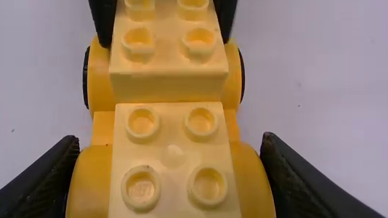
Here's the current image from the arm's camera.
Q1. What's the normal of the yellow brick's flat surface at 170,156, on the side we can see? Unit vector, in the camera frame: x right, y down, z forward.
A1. x=0.09, y=-0.45, z=-0.89

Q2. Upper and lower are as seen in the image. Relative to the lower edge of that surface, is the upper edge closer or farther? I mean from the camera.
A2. farther

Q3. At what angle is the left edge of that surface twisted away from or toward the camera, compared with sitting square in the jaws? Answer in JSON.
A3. {"direction": "toward", "degrees": 2}

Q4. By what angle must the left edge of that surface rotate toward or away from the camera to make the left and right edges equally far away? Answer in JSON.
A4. {"turn": "away", "degrees": 2}

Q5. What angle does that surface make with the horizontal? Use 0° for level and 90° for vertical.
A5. 2°

